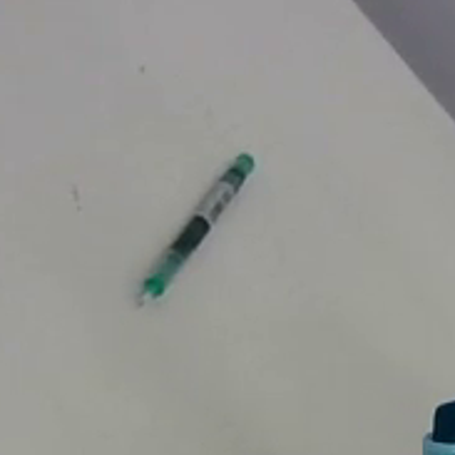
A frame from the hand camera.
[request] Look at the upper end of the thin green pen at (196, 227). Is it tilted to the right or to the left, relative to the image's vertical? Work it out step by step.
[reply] Ends: upper (249, 154); lower (145, 299)
Result: right
